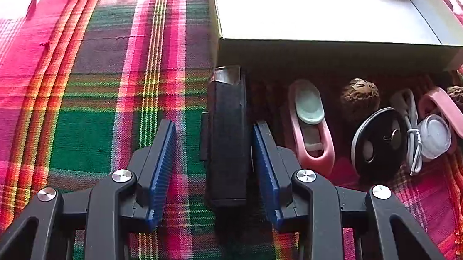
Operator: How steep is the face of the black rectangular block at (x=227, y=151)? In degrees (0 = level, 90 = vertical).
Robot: 6 degrees
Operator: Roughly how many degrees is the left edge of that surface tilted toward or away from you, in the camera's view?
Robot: 1 degree toward
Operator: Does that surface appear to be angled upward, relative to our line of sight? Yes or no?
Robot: Yes
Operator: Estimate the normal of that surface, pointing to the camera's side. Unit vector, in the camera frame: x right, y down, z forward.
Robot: (0.03, -0.34, -0.94)
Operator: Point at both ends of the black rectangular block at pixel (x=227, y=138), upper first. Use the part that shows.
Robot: (x=225, y=66) and (x=228, y=210)
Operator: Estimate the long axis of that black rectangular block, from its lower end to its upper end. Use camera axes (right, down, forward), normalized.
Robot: (-0.03, -0.94, 0.34)
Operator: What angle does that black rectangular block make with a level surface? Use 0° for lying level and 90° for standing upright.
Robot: 4 degrees
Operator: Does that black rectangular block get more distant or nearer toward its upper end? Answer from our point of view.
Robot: More distant
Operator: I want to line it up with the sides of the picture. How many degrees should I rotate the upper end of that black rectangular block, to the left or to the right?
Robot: Turn it 1 degree right
